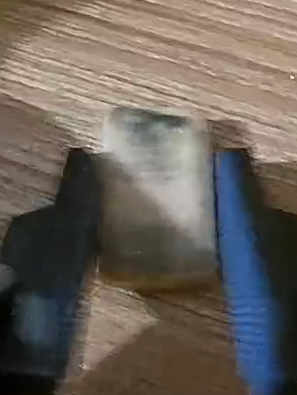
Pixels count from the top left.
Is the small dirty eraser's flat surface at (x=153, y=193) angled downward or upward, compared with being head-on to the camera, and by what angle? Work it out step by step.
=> Normal (right, down, forward): [-0.01, -0.33, -0.94]
Result: 20° up
